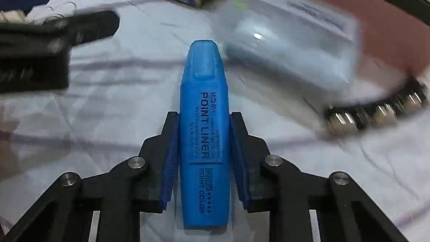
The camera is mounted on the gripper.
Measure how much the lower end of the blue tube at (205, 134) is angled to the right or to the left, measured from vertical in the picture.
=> 1° to the right
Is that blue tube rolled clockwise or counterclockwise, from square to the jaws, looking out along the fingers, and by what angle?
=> 2° counterclockwise
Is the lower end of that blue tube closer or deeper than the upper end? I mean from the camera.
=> closer
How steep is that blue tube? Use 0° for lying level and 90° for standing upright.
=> 6°
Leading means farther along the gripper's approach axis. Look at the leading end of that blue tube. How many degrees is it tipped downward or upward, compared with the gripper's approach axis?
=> 46° upward
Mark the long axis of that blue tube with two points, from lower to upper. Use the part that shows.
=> (207, 227) and (203, 40)
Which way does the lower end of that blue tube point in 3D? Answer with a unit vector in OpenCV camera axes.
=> (0.04, 0.97, -0.25)
